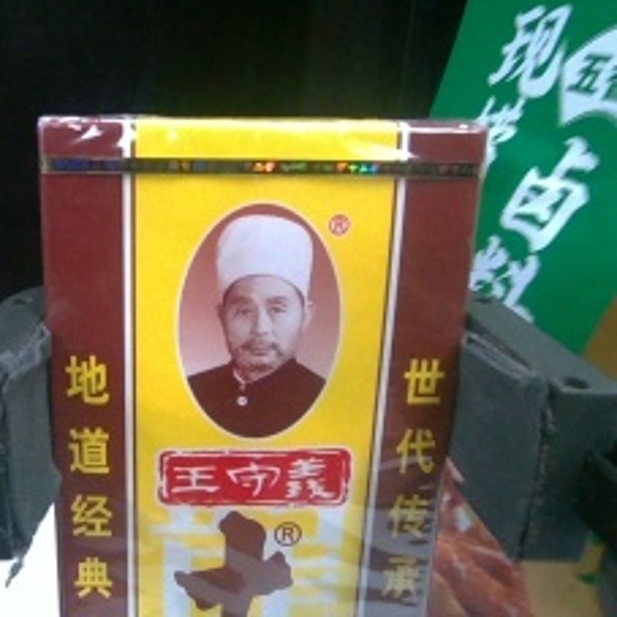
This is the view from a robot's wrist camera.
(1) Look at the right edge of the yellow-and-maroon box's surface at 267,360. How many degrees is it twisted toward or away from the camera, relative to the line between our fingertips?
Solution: 0°.
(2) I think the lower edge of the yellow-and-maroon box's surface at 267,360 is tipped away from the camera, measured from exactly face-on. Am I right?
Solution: Yes.
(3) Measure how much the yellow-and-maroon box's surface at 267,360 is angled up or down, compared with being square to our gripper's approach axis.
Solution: 3° up.
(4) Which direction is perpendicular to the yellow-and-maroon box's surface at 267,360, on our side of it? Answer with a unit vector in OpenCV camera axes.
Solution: [0.19, 0.28, -0.94]
